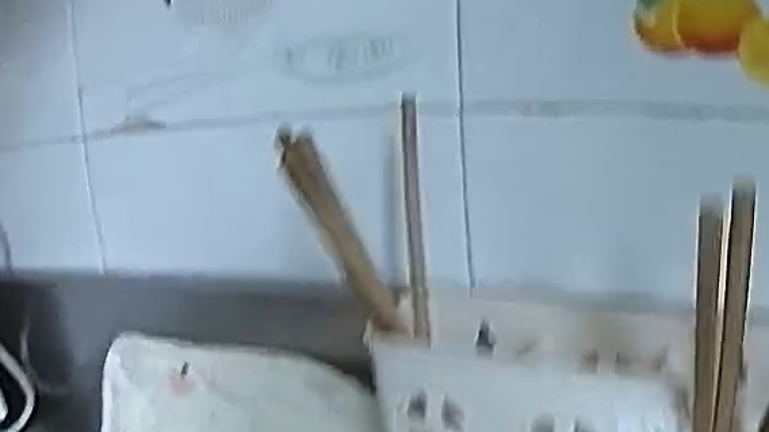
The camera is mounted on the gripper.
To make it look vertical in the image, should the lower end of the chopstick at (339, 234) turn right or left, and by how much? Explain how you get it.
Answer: Ends: lower (398, 338); upper (283, 129)
Result: Turn it 29 degrees left.
